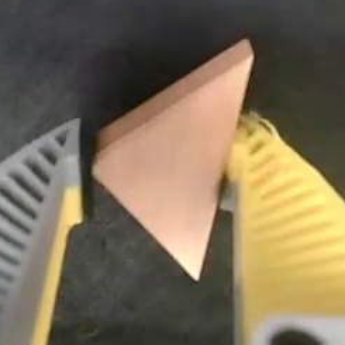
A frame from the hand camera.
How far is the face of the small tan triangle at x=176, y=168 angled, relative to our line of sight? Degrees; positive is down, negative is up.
37
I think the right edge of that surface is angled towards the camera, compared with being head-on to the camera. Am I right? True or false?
false
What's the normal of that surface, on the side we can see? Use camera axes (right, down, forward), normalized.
[0.13, 0.61, -0.79]
